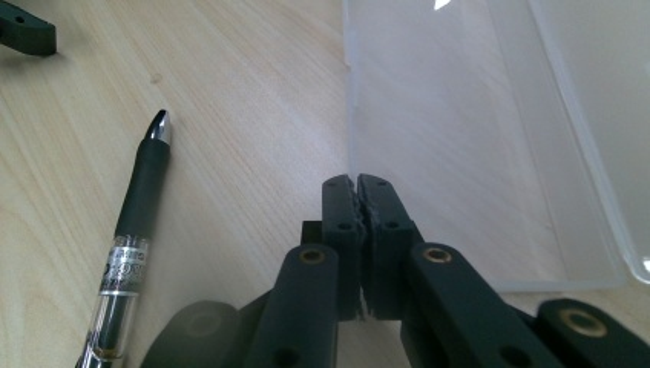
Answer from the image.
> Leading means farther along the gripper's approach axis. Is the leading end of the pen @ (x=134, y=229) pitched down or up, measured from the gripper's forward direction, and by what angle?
up by 48°
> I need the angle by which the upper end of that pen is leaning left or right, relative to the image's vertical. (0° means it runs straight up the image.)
right by 14°
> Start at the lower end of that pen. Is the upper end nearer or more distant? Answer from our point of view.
more distant
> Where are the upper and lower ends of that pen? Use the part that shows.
(x=164, y=111) and (x=99, y=367)
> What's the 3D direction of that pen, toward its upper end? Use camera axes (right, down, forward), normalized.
x=0.02, y=-0.91, z=0.40
